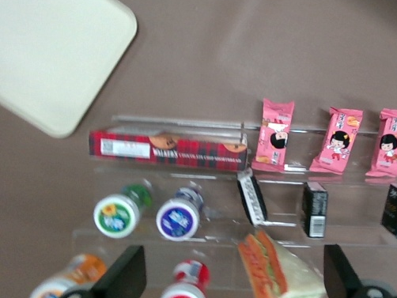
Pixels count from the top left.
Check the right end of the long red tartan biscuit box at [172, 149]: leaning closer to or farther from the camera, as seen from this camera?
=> Closer.
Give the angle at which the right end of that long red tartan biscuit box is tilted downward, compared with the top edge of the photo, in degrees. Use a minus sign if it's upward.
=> 8
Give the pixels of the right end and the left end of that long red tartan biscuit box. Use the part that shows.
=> [246, 159] and [89, 137]
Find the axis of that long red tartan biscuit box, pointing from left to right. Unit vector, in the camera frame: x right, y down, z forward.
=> [0.98, 0.14, -0.17]
